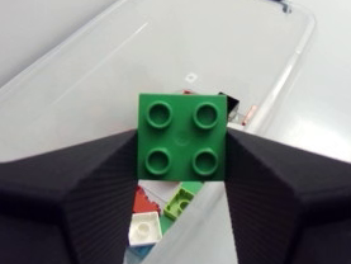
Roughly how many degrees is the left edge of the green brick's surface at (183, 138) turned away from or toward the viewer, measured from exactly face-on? Away by 1 degree.
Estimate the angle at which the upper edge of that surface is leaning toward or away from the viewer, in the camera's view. Toward by 3 degrees.
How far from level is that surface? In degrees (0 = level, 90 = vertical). 33 degrees.
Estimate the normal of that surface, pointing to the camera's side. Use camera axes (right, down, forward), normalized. [-0.04, 0.03, -1.00]
